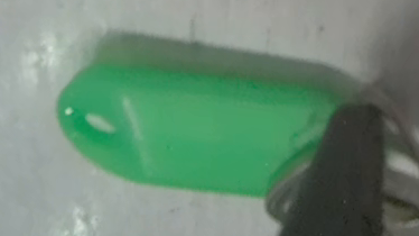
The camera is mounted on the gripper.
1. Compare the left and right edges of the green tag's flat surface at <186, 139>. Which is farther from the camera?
left
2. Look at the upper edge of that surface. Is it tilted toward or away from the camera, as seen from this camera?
toward
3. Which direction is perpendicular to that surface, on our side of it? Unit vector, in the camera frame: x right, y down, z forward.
x=-0.36, y=0.70, z=-0.62
